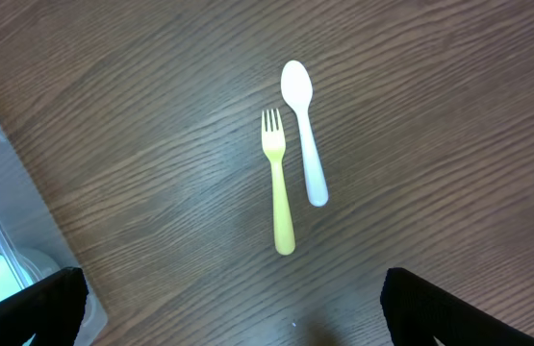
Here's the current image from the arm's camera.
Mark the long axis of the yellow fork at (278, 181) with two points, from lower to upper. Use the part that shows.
(286, 254) and (270, 109)
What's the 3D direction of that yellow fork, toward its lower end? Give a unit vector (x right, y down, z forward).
[0.11, 0.99, 0.01]
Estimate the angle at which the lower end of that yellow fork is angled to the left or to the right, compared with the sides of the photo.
6 degrees right
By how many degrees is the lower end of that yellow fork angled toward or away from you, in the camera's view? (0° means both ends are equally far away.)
3 degrees away
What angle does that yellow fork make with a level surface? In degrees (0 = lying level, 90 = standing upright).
0 degrees
